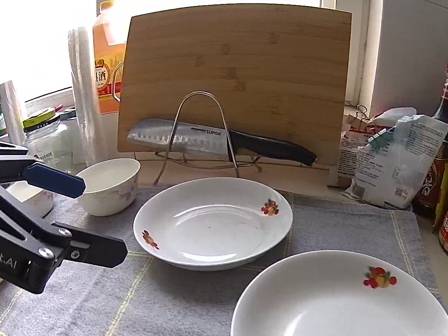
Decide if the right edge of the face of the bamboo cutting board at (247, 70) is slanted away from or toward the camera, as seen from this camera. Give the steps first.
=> Normal (right, down, forward): x=-0.24, y=0.08, z=-0.97
Result: toward the camera
